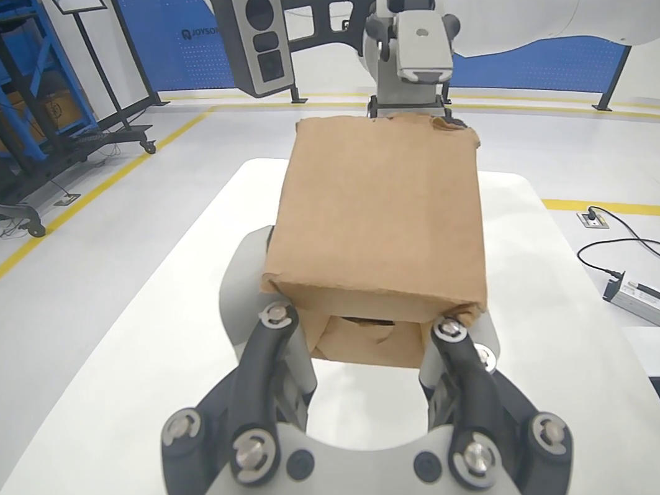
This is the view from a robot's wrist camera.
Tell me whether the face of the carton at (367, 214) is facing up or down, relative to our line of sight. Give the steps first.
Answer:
Normal (right, down, forward): (-0.07, -0.51, -0.85)
Result: up
